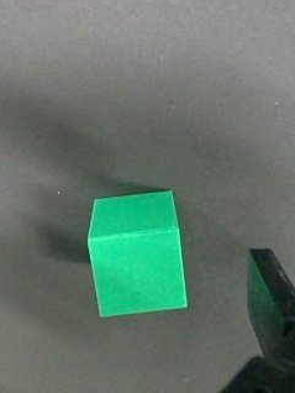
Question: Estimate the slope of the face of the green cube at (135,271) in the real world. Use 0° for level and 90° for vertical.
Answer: 1 degree

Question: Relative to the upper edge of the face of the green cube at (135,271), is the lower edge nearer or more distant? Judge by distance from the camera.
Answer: more distant

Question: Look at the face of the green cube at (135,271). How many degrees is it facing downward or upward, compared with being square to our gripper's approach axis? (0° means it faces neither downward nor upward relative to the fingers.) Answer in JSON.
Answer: {"direction": "down", "degrees": 8}

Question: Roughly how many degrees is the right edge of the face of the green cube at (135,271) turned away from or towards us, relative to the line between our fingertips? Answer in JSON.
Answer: {"direction": "away", "degrees": 1}

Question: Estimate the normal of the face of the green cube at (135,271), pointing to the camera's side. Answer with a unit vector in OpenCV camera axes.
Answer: x=0.04, y=0.41, z=-0.91

